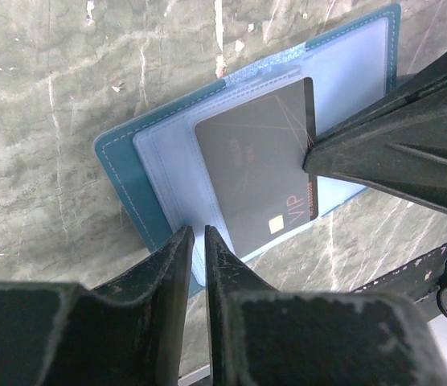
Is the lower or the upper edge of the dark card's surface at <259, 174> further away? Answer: The lower edge.
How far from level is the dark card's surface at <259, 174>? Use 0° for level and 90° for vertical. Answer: 4°.
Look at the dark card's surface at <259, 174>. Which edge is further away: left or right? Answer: The right edge.
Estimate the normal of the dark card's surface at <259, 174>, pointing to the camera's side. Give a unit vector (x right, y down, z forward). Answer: x=0.43, y=0.44, z=-0.78
